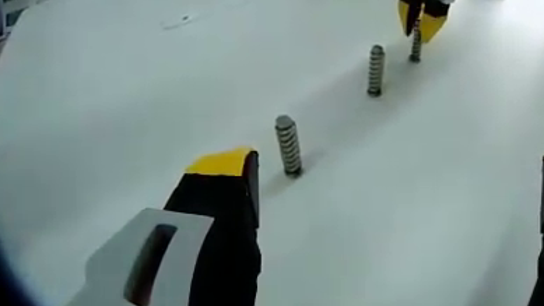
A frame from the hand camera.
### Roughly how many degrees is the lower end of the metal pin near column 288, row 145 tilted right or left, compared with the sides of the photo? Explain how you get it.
Ends: lower column 295, row 175; upper column 283, row 115
Result: 11° right

